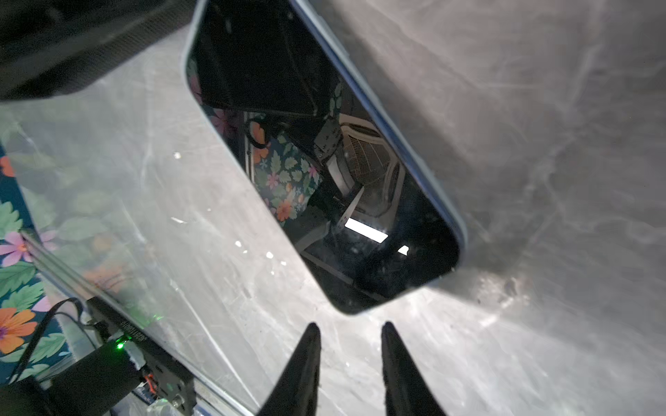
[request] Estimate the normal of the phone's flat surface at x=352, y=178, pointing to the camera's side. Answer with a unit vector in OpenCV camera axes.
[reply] (-0.42, 0.33, -0.84)
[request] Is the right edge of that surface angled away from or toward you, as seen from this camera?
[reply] Toward
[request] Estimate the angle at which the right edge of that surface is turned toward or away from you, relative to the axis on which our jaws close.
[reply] 22 deg toward
